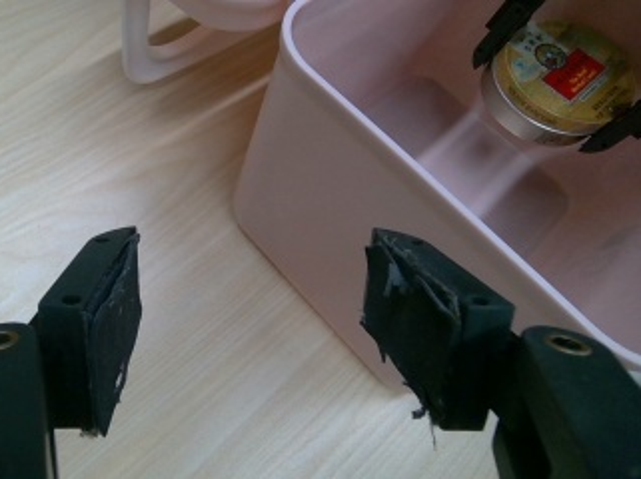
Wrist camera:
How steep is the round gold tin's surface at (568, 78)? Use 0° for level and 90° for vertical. 10°.
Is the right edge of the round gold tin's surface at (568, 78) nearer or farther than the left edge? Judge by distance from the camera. Farther.
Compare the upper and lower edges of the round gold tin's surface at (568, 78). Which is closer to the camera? Lower.
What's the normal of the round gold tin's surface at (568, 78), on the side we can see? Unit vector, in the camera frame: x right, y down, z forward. [0.20, -0.33, -0.92]
